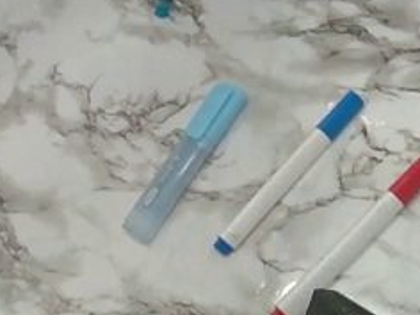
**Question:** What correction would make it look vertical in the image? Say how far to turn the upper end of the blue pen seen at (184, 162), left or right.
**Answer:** Turn it 34° left.

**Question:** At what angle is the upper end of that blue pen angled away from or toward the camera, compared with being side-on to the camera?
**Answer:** 6° away.

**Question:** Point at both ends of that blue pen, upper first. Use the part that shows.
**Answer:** (236, 85) and (134, 237)

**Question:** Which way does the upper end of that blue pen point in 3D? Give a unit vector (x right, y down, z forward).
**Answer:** x=0.55, y=-0.82, z=0.14

